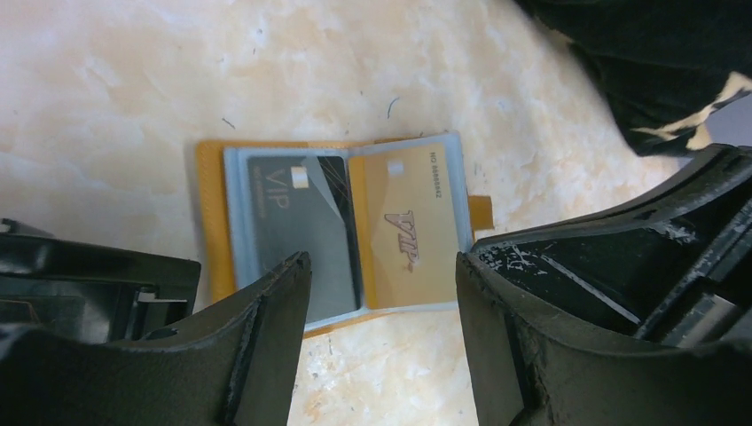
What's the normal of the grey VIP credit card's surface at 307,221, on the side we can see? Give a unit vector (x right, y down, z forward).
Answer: (0.47, -0.08, -0.88)
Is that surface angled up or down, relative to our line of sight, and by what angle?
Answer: 4° up
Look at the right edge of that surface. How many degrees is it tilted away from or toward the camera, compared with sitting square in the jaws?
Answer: 29° away
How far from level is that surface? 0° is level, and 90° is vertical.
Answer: 3°
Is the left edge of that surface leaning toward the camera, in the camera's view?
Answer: yes
